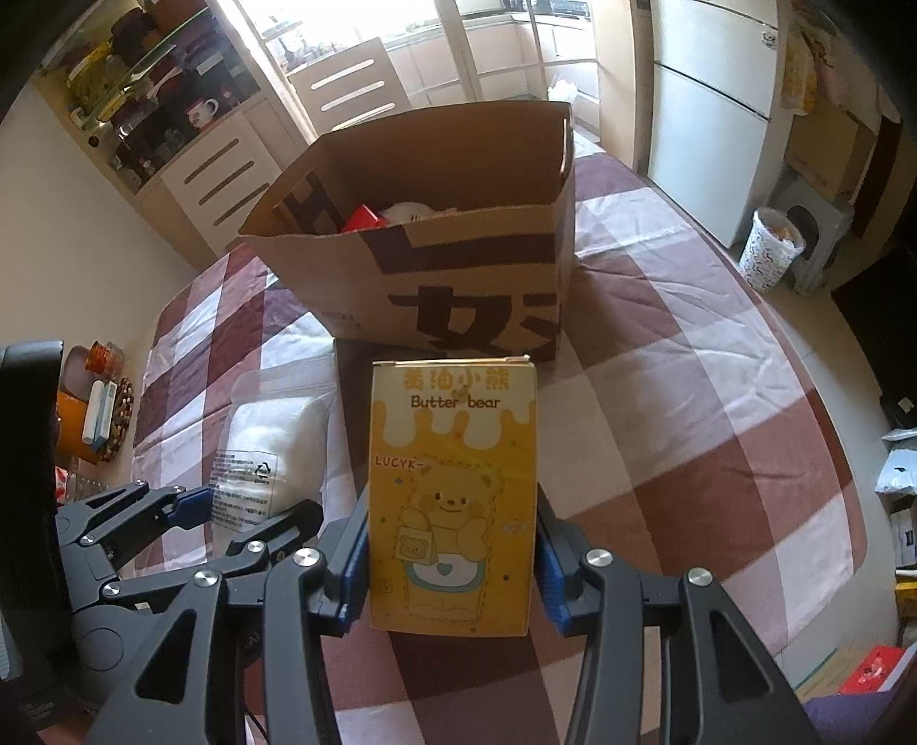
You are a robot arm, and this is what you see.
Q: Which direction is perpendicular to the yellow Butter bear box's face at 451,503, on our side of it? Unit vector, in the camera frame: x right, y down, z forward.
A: x=-0.10, y=-0.20, z=-0.98
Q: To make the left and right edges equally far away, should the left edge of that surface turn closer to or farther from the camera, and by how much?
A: turn it closer to the camera by 7 degrees
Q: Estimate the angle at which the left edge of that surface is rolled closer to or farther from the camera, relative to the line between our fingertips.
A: farther from the camera by 7 degrees
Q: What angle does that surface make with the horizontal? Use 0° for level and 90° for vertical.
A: 17 degrees
